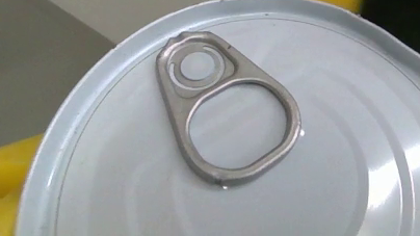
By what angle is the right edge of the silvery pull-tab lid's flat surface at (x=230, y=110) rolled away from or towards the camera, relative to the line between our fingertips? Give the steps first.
Normal (right, down, forward): (-0.06, -0.44, -0.90)
Line between the fingertips: (0.99, 0.01, -0.14)
Result: 4° away
